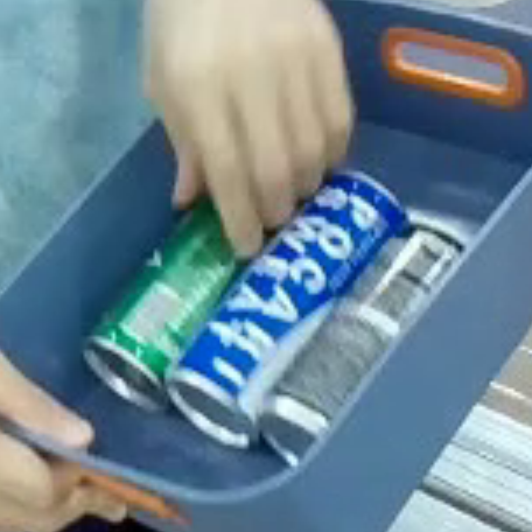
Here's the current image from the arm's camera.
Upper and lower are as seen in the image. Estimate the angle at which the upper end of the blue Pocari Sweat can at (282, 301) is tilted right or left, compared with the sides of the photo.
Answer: 39 deg right
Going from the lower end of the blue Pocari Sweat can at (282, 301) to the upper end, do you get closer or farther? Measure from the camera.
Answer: Farther
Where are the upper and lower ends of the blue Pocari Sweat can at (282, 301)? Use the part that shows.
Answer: (379, 183) and (186, 420)
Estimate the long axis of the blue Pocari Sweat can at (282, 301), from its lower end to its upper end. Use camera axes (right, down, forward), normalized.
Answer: [0.57, -0.69, 0.46]
